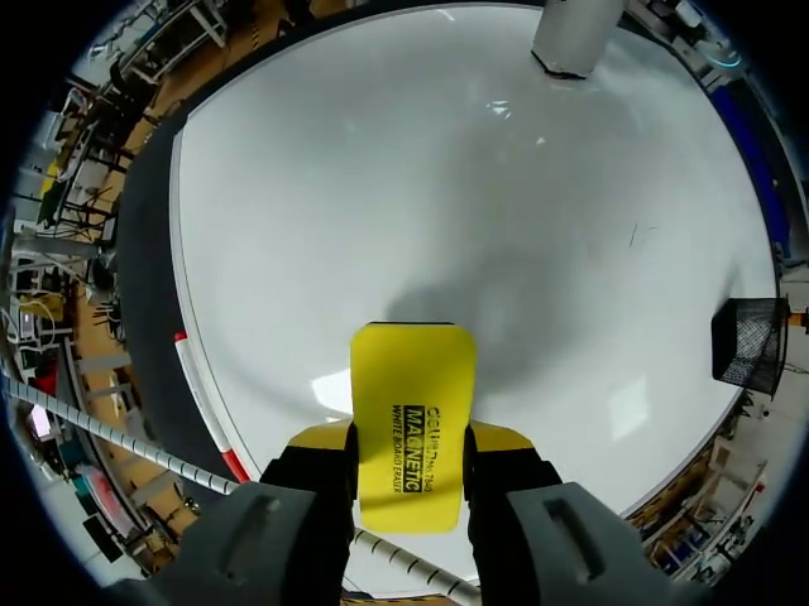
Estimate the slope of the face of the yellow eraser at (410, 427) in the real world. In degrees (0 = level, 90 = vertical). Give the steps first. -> Normal (right, down, forward): x=-0.04, y=-0.05, z=-1.00
Up: x=-0.08, y=-0.01, z=-1.00
Result: 4 degrees
